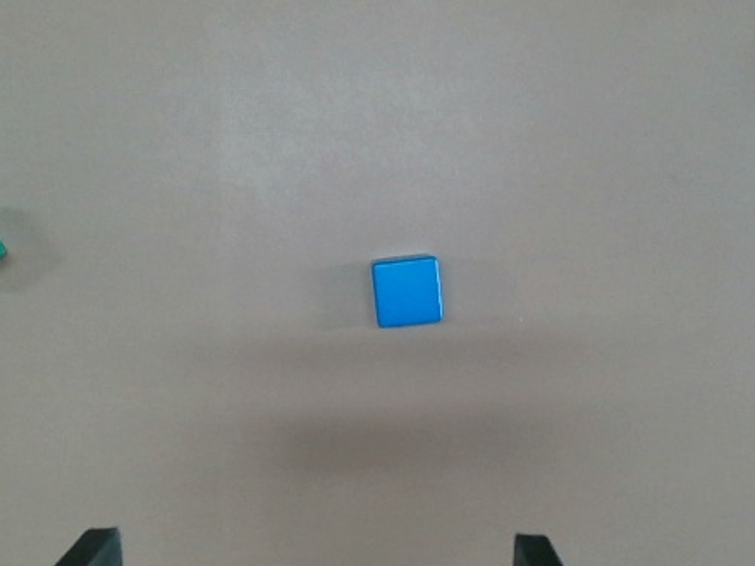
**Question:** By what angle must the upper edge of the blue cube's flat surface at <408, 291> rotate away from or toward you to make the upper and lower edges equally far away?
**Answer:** Turn it 5 degrees away from me.

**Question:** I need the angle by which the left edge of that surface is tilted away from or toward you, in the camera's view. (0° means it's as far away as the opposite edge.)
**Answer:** 4 degrees toward.

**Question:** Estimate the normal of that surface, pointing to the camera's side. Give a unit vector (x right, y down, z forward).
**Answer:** x=0.03, y=0.08, z=-1.00

